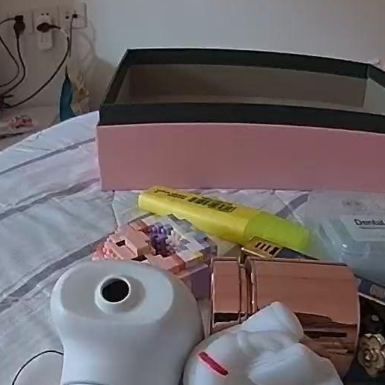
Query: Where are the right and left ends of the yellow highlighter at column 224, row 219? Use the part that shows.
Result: column 307, row 247 and column 139, row 193
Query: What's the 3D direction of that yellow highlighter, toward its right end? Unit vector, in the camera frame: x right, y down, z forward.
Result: (0.81, 0.23, -0.54)
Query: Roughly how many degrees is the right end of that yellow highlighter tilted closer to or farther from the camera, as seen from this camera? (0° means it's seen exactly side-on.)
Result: Closer by 29 deg
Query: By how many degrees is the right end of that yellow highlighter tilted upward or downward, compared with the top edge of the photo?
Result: Down by 18 deg
